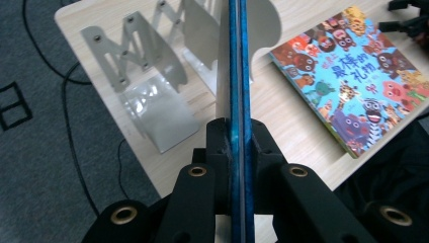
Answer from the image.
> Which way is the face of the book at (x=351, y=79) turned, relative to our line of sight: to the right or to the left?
to the right
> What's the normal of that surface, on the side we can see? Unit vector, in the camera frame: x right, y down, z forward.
[0.12, -0.31, -0.94]
